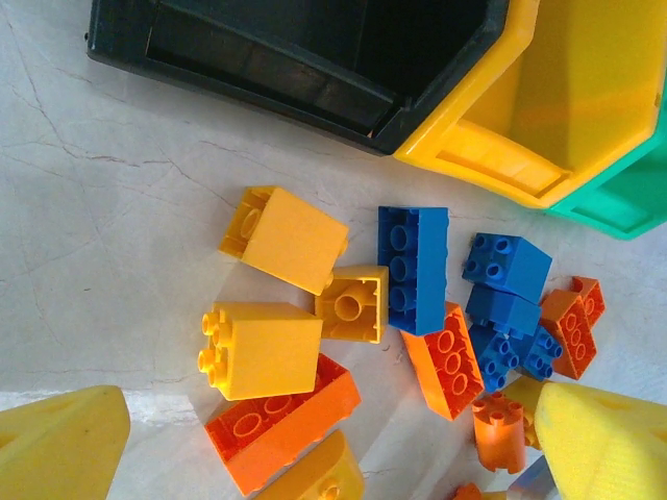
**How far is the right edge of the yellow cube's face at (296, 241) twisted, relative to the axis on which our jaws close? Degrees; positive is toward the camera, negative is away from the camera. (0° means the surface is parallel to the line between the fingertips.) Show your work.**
Normal (right, down, forward): (0.51, 0.12, -0.85)
Line between the fingertips: (1.00, -0.01, 0.01)
Result: -30

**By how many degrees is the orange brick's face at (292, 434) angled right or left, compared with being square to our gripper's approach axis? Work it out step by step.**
Normal (right, down, forward): (0.54, 0.14, -0.83)
Fingers: (-0.02, -0.44, 0.90)
Result: right by 33 degrees

